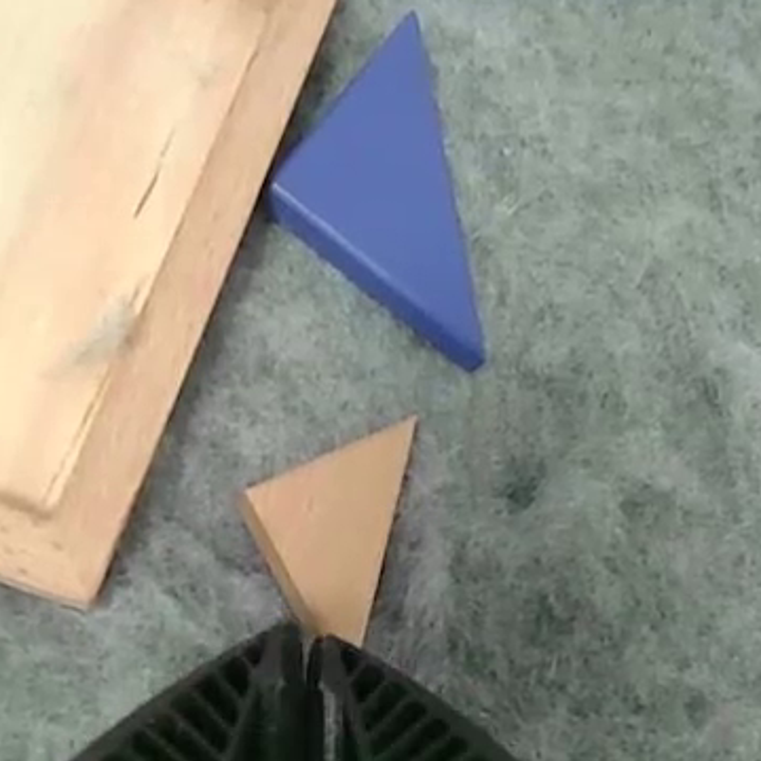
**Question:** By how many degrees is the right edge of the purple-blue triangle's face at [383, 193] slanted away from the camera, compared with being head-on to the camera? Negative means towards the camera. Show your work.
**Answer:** Normal (right, down, forward): (0.34, -0.31, -0.89)
Result: 23

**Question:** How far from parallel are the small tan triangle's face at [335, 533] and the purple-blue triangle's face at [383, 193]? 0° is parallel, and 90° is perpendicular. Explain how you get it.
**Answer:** Normal (right, down, forward): (0.36, -0.30, -0.88)
Other normal: (0.34, -0.31, -0.89)
Result: 1 deg.

